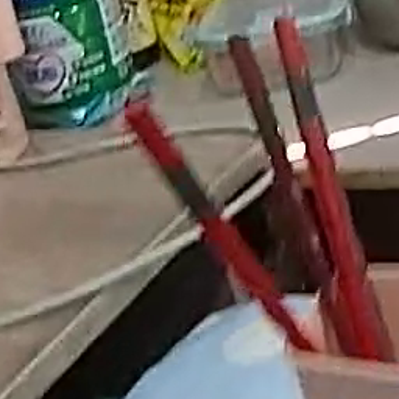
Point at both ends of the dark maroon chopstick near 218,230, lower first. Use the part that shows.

311,355 and 128,102

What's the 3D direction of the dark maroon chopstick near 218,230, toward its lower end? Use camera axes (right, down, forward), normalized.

(0.51, 0.71, 0.49)

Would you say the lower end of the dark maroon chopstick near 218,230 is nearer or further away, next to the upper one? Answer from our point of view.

further away

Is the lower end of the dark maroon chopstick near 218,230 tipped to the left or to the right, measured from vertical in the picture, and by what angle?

to the right by 36 deg

